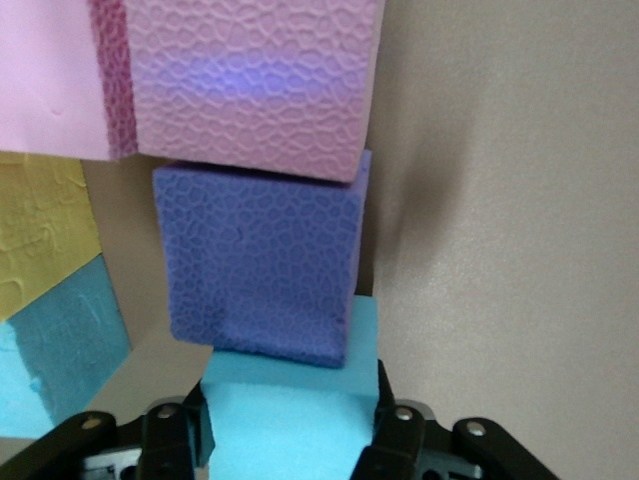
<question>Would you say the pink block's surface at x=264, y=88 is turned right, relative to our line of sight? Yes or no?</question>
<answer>no</answer>
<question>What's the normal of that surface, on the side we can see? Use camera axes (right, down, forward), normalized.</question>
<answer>x=-0.16, y=0.39, z=-0.91</answer>
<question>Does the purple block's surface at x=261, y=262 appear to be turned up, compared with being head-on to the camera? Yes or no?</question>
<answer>no</answer>
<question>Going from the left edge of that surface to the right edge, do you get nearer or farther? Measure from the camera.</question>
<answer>nearer</answer>
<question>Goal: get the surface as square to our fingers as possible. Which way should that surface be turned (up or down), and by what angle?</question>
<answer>turn it 19 degrees up</answer>
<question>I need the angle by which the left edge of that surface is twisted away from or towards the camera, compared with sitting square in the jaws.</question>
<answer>9 degrees away</answer>
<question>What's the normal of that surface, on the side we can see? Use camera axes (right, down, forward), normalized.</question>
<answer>x=-0.16, y=0.39, z=-0.91</answer>
